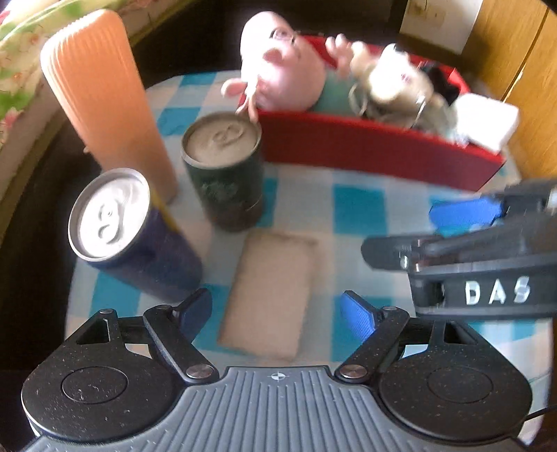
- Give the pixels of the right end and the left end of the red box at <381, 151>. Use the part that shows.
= <501, 180> and <257, 137>
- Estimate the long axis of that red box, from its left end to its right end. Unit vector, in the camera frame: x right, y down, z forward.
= (1.00, 0.09, -0.04)
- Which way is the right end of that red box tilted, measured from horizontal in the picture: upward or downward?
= Downward
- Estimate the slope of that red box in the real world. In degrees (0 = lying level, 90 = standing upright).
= 1 deg
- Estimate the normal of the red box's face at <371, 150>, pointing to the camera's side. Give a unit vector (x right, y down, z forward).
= (-0.10, 0.90, -0.42)
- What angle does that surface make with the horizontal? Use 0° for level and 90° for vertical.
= 89 deg
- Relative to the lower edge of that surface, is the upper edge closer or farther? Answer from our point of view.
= Closer
